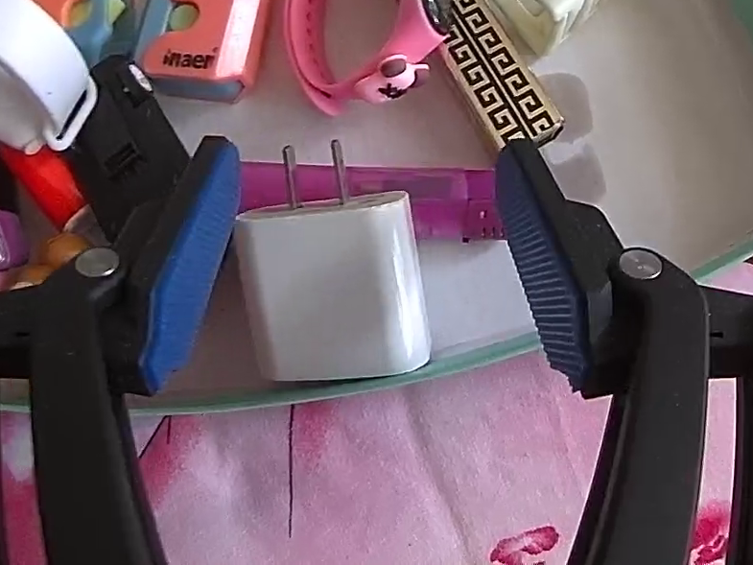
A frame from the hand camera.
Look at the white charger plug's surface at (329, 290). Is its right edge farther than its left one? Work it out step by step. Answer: Normal (right, down, forward): [-0.10, 0.25, -0.96]
Result: Nope.
